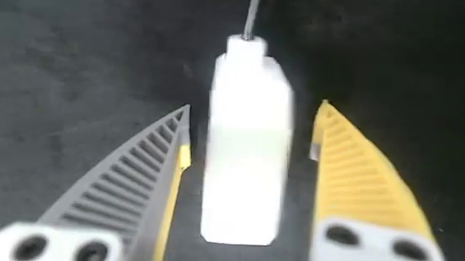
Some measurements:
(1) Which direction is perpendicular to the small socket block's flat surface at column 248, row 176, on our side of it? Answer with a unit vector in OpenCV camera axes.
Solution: [0.02, 0.44, -0.90]
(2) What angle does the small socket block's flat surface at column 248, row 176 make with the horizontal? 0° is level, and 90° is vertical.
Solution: 4 deg
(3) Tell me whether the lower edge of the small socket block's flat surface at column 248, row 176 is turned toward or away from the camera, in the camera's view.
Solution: away
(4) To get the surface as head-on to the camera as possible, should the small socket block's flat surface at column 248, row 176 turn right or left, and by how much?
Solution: turn it 4 deg left
